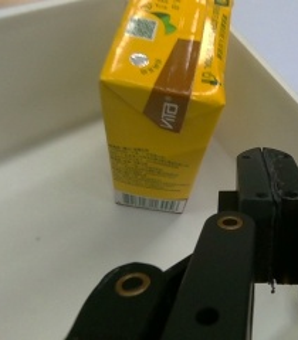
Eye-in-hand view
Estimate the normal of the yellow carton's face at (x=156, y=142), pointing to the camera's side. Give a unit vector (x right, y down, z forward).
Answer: (-0.17, 0.85, -0.49)
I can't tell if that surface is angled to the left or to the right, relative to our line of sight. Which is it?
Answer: left
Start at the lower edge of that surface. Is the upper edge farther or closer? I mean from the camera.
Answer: closer
